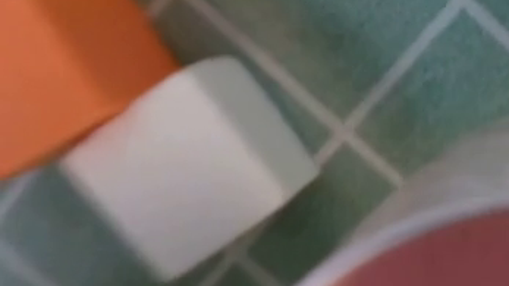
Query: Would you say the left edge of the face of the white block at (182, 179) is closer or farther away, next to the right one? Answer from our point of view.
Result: farther away
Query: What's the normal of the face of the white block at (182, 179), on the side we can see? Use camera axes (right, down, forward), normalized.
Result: (-0.29, 0.27, -0.92)
